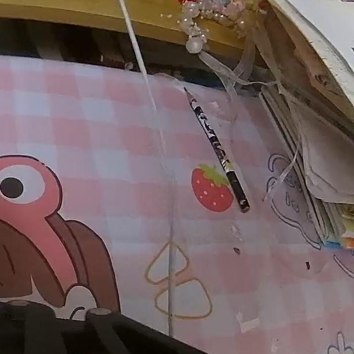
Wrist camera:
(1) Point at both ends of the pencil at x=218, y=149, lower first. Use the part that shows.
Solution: x=246, y=211 and x=184, y=89
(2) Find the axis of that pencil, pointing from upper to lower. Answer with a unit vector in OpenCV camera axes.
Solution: (0.34, 0.79, -0.51)
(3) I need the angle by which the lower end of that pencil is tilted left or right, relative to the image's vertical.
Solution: right by 27 degrees
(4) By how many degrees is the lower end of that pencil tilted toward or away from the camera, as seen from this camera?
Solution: toward the camera by 32 degrees
